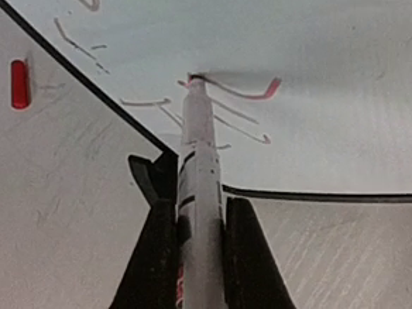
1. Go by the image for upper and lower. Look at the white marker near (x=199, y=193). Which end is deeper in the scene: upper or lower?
Upper.
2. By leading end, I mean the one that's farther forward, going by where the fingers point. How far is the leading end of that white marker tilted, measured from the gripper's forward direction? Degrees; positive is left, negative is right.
2
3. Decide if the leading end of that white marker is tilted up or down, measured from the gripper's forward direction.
Down.
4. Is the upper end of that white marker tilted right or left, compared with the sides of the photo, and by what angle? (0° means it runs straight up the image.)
2° left.
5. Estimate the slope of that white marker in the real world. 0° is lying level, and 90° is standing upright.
30°.
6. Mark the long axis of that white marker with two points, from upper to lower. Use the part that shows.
(x=196, y=78) and (x=204, y=308)
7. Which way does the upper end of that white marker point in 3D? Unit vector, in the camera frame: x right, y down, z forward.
(-0.03, -0.59, 0.81)
